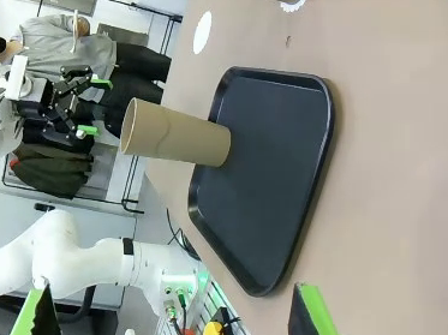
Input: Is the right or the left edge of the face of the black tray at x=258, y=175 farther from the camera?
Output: Left.
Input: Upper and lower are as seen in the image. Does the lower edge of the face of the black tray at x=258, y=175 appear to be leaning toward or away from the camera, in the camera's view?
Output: Toward.
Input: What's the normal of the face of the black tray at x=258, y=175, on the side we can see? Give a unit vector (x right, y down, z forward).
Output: x=-0.89, y=-0.19, z=-0.40
